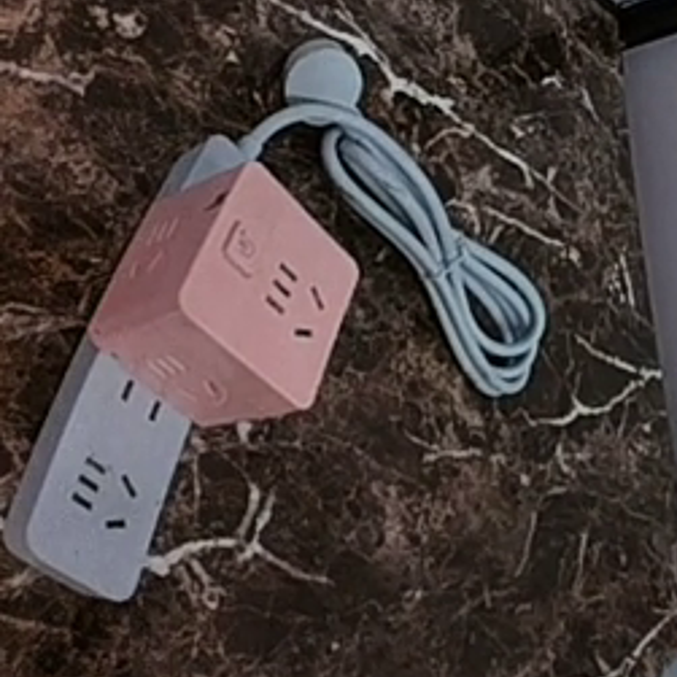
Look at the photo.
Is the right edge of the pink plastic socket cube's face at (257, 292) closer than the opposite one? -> No
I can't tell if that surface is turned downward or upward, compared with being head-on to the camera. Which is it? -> Upward
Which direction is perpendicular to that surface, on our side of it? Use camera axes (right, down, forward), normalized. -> [0.68, -0.15, -0.71]
